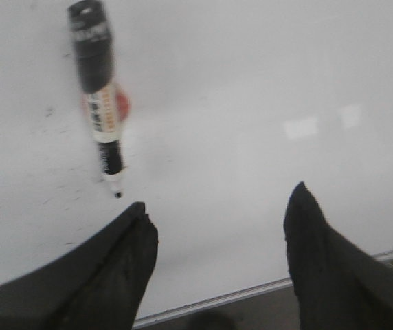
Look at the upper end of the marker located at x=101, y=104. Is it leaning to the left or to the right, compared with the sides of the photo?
to the left

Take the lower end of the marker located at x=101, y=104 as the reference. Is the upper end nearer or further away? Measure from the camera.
nearer

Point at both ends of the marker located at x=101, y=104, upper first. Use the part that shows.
x=84, y=0 and x=117, y=198

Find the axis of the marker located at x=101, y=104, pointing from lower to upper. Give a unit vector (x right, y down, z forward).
x=0.04, y=-0.74, z=-0.67

